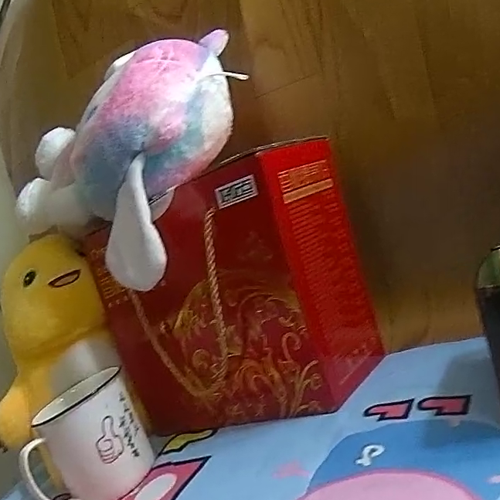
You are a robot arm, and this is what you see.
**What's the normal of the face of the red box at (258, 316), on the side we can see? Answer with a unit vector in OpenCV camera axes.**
[-0.54, 0.25, -0.80]

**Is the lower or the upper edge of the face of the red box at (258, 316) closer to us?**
upper

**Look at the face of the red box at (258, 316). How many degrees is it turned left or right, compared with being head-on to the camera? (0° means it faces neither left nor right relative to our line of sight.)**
left by 34 degrees

